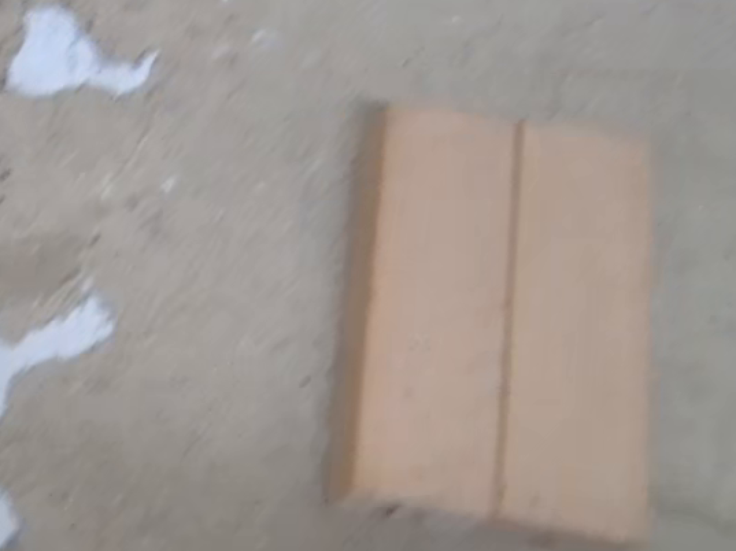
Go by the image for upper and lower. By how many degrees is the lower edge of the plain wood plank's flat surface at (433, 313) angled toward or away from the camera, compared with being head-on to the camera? 27 degrees toward.
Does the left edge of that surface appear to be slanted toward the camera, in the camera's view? Yes.
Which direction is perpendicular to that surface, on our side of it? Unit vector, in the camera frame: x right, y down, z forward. [0.33, -0.46, -0.83]
